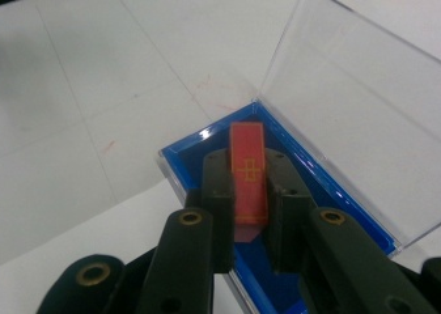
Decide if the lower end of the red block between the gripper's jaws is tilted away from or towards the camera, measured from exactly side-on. Towards the camera.
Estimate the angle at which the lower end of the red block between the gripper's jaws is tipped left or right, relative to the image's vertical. 4 deg right.
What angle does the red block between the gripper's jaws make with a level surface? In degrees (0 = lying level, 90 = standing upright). 7 deg.
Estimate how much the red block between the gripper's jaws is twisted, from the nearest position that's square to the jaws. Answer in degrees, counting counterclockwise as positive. 1
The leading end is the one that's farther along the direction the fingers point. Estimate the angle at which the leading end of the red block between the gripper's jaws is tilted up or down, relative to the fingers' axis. 46 deg up.
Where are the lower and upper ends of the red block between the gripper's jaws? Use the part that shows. (253, 241) and (245, 122)
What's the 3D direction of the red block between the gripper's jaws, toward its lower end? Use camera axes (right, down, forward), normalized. x=0.02, y=0.90, z=-0.43
